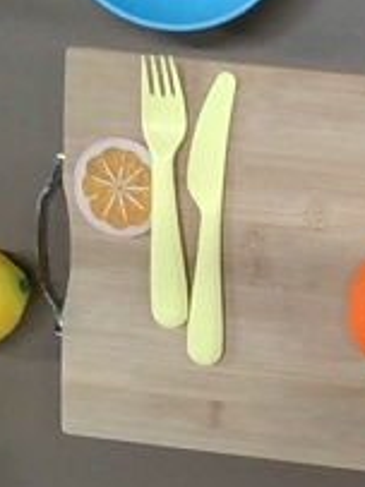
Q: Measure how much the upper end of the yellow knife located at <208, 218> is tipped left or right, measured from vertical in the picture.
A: 1° right
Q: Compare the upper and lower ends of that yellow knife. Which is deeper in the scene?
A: the lower end
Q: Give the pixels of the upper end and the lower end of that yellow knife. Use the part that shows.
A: <211, 71> and <205, 363>
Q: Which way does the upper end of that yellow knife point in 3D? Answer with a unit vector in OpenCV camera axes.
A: (0.02, -0.98, -0.20)
